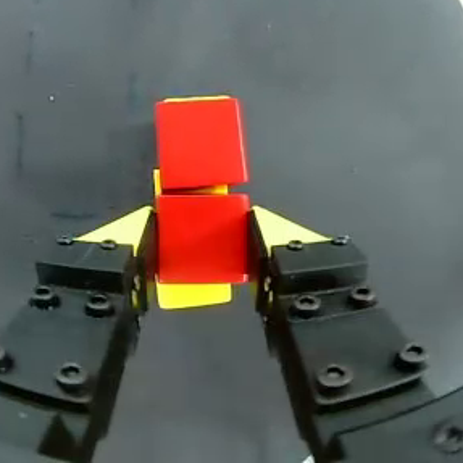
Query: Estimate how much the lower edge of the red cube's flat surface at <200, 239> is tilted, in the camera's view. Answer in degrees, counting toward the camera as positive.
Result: -11
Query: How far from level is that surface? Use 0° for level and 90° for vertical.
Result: 8°
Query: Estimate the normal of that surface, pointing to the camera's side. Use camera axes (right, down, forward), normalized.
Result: x=0.10, y=0.17, z=-0.98
